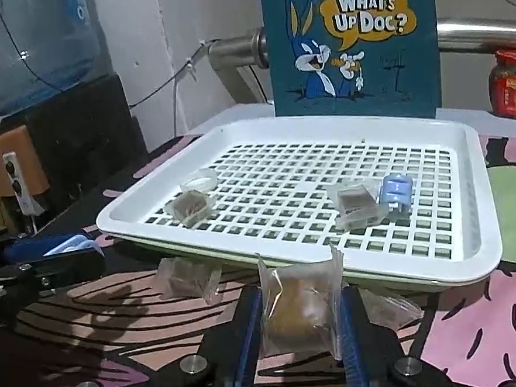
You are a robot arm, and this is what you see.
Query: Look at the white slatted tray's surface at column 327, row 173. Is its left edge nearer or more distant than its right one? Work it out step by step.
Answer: Normal (right, down, forward): (-0.19, -0.87, -0.46)
Result: more distant
